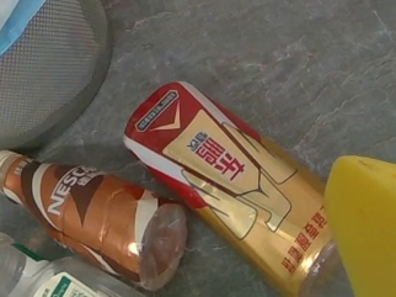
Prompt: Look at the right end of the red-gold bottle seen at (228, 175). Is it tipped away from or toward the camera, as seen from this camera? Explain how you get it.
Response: Ends: right (333, 261); left (140, 104)
Axis, left to right (right, down, forward): [0.73, 0.57, -0.37]
Result: Toward.

